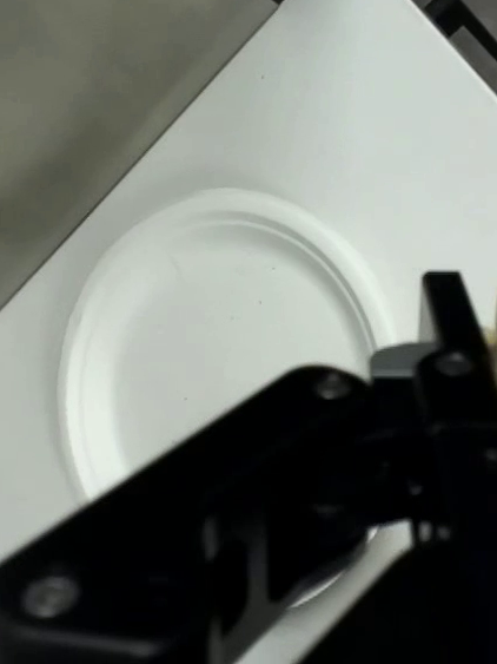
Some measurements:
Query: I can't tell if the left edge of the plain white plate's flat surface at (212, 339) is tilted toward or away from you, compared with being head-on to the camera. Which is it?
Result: away from me
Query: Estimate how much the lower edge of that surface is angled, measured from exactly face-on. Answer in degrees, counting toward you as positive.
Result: 0
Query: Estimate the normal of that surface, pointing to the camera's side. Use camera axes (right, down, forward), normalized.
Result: [-0.51, -0.01, -0.86]
